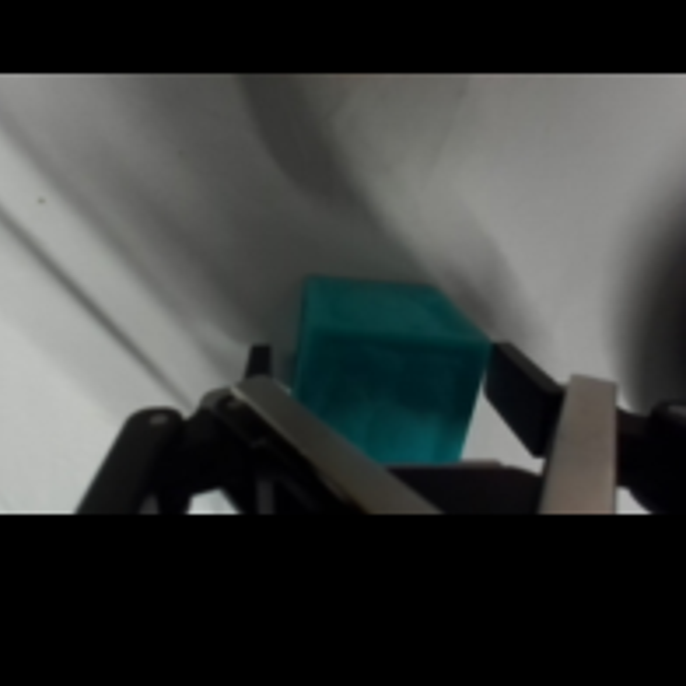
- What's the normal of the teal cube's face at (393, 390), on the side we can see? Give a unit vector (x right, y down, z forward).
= (0.12, 0.40, -0.91)
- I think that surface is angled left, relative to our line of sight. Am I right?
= No
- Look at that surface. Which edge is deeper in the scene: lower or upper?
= The lower edge
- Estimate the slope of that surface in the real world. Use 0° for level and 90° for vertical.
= 1°
